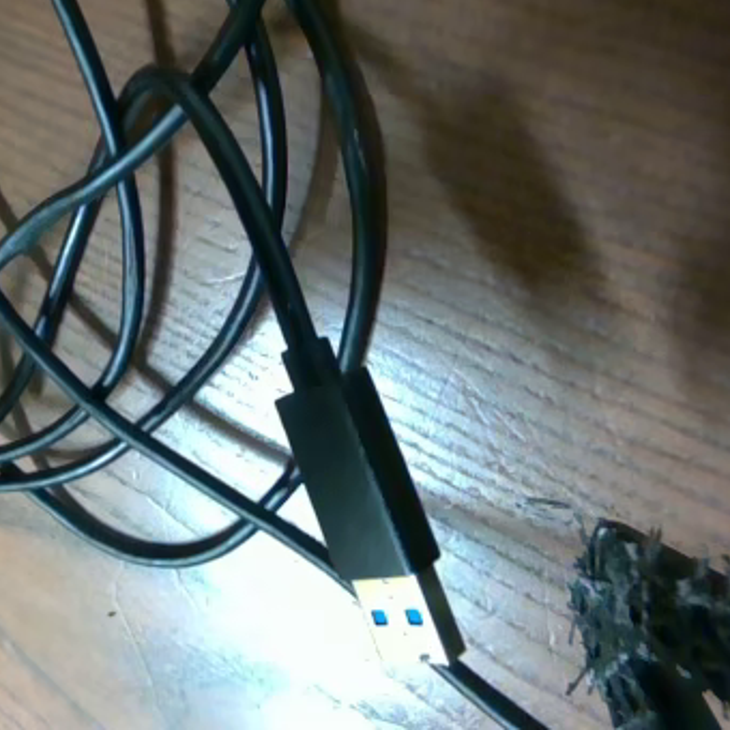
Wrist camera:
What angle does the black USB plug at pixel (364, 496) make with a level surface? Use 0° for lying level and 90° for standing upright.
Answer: 8°
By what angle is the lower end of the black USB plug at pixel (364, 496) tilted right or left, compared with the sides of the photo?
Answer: 21° right
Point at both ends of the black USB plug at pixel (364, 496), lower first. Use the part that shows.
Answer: (431, 667) and (305, 345)
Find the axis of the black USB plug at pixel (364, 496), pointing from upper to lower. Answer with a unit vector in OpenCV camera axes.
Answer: (0.36, 0.93, 0.04)
